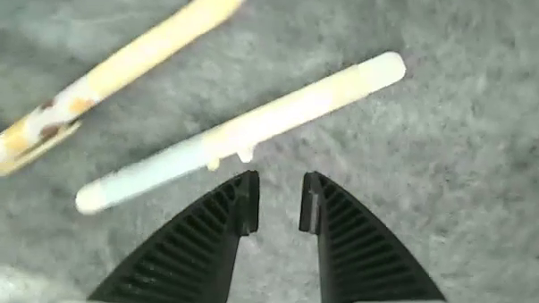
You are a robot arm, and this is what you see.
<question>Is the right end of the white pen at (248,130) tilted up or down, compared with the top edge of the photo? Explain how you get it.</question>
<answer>Ends: right (403,61); left (76,206)
Result: up</answer>
